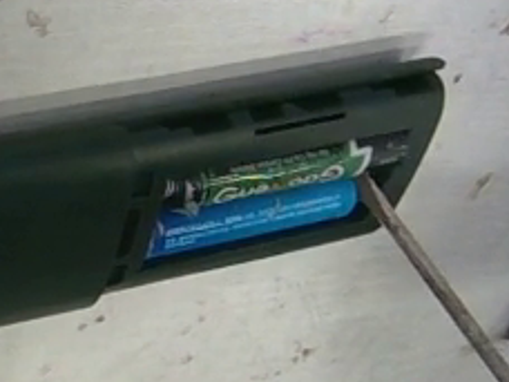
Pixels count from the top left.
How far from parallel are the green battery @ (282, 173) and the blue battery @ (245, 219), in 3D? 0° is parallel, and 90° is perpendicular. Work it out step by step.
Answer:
Ends: right (411, 145); left (165, 198)
Axis, left to right (right, down, forward): [0.76, -0.19, 0.63]
Other ends: right (358, 195); left (141, 241)
Other axis, left to right: [0.76, -0.18, 0.62]
Result: 1°
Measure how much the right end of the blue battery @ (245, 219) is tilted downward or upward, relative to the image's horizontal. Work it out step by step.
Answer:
Ends: right (358, 195); left (141, 241)
Result: up by 12°
